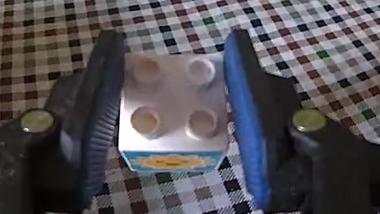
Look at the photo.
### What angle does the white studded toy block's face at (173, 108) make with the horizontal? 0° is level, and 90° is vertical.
27°.

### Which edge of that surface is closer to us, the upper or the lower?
The lower edge.

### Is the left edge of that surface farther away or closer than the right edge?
Closer.

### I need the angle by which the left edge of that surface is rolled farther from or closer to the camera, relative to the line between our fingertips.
7° closer to the camera.

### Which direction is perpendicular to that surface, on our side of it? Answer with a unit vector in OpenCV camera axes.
(0.17, -0.19, -0.97)

